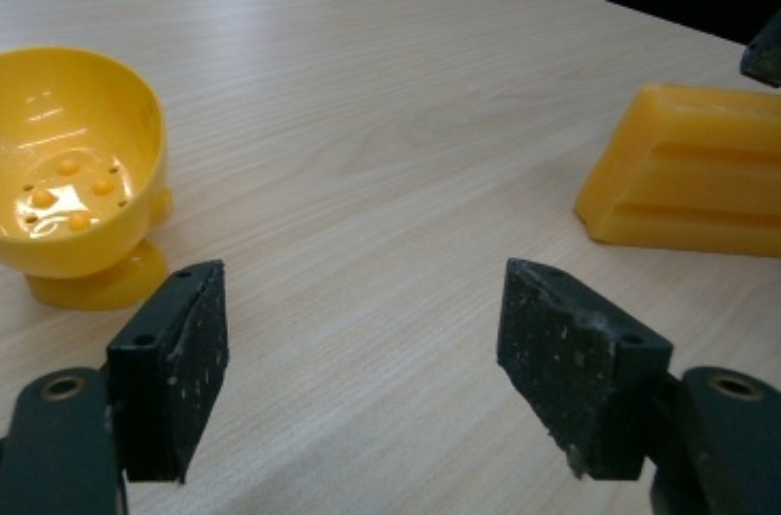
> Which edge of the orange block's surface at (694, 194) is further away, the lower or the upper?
lower
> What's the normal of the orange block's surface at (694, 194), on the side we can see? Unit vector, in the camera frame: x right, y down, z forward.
x=0.06, y=0.69, z=-0.72
